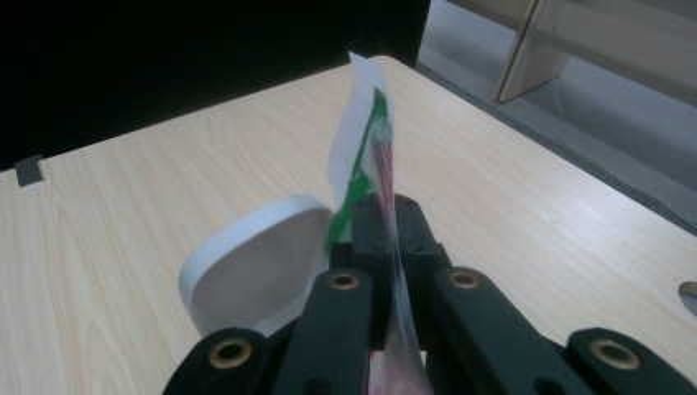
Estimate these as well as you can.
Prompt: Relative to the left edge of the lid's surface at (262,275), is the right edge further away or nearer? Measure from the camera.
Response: Further away.

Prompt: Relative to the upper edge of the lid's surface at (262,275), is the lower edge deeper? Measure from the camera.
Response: Yes.

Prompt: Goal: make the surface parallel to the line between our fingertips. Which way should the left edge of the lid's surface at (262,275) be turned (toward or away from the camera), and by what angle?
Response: Turn it away from the camera by 42°.

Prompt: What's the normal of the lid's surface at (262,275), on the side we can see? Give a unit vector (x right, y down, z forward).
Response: x=0.67, y=0.56, z=-0.49

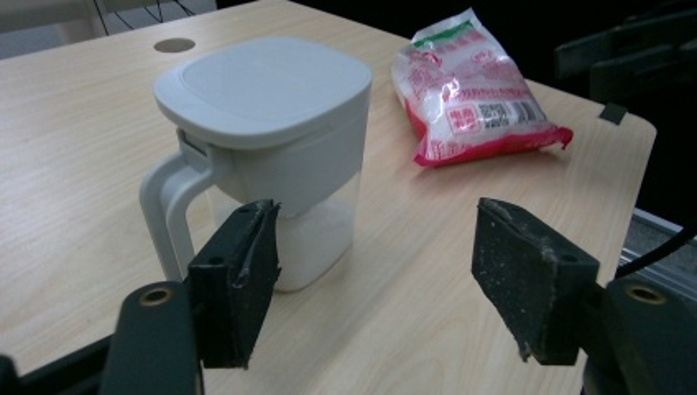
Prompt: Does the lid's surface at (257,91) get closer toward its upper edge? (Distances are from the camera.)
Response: No.

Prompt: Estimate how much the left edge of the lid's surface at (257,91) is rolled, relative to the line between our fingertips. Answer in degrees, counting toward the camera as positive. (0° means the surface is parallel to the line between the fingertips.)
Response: 5

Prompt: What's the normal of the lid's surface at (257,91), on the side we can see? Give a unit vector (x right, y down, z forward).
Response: x=0.08, y=-0.72, z=-0.69

